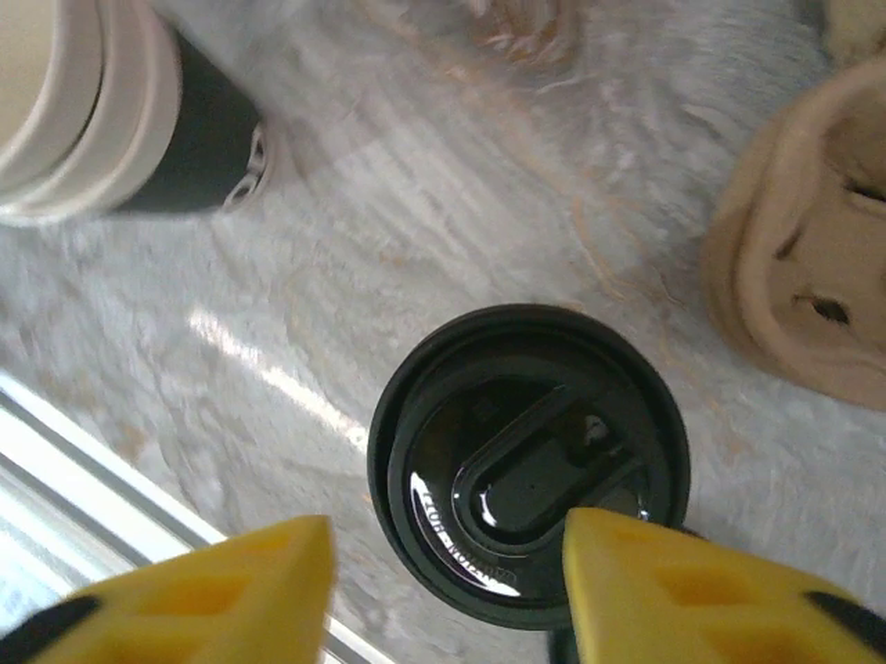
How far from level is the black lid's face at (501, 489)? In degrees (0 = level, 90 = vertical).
2 degrees
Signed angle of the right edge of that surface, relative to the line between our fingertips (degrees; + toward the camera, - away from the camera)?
9
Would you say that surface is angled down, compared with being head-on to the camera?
yes
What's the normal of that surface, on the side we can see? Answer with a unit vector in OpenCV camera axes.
x=-0.17, y=0.09, z=-0.98
